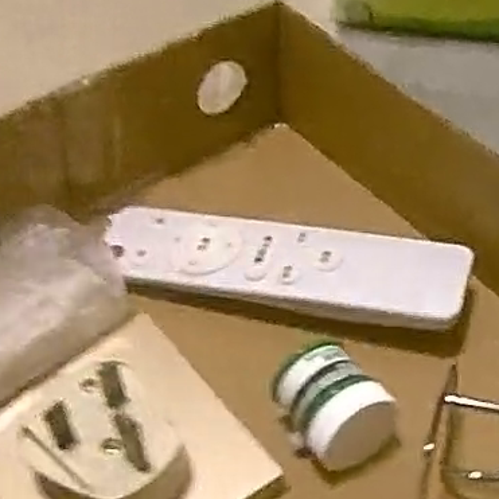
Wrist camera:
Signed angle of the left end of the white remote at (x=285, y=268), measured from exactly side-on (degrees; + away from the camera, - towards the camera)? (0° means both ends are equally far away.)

18

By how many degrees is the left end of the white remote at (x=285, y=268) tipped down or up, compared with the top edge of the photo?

9° up

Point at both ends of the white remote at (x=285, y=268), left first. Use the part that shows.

(x=103, y=240) and (x=468, y=297)

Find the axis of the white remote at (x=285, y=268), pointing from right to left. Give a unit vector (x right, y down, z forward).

x=-0.93, y=-0.14, z=0.33

